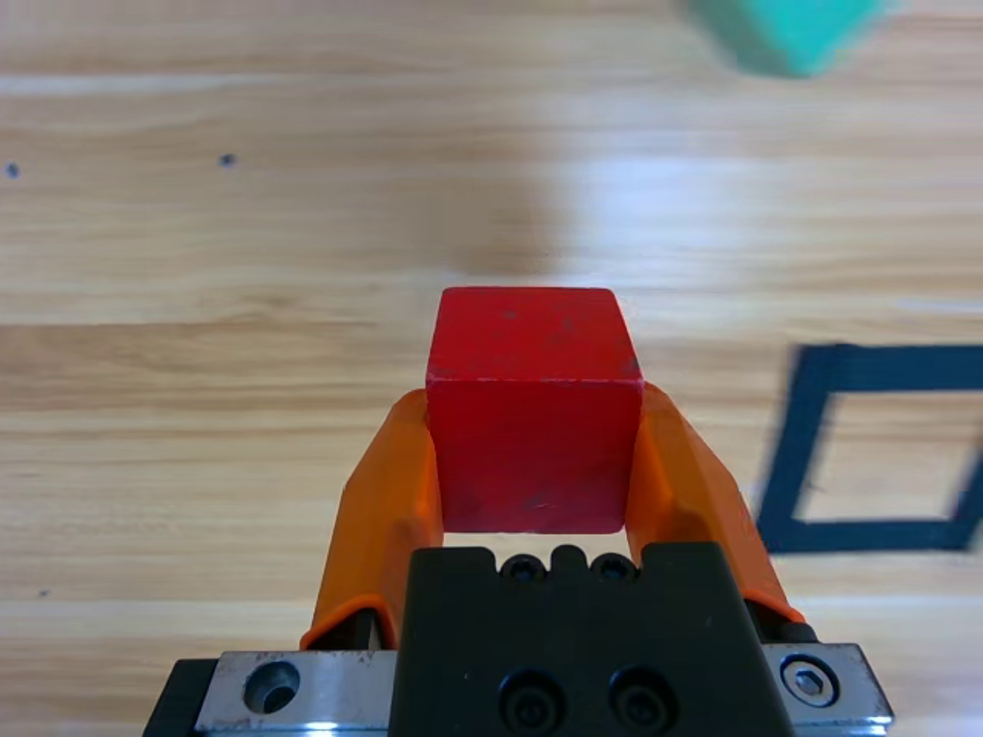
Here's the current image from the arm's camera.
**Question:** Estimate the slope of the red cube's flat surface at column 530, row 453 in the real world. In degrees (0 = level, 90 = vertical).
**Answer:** 3 degrees

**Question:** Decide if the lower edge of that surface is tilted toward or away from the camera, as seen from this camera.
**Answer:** away

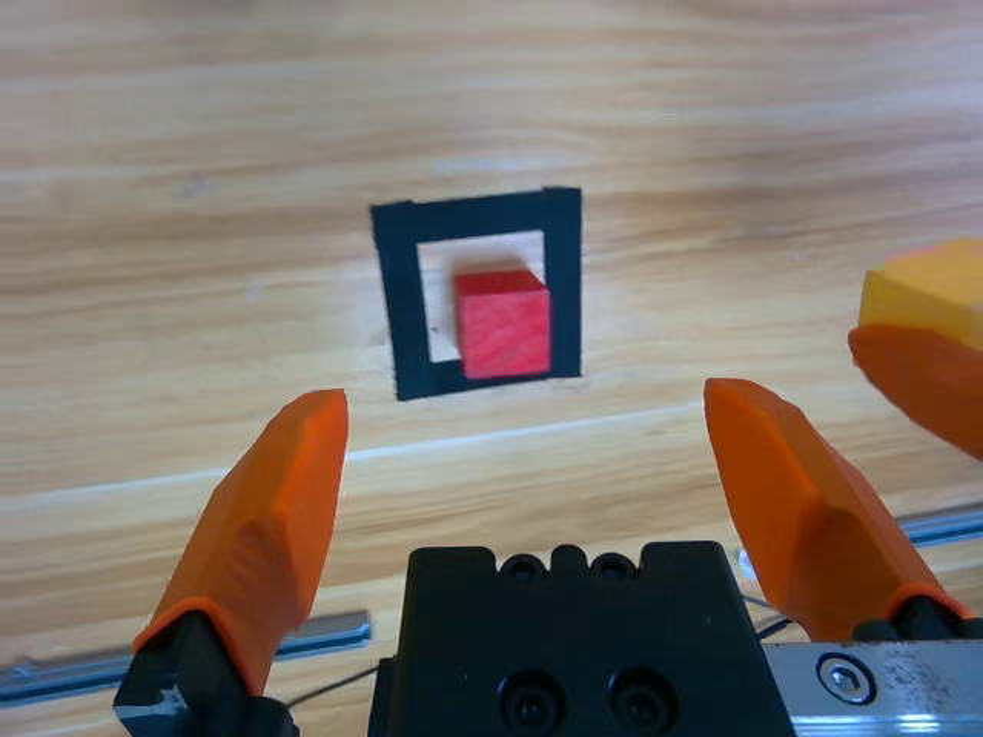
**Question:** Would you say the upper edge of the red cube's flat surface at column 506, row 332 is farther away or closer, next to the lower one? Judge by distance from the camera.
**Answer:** closer

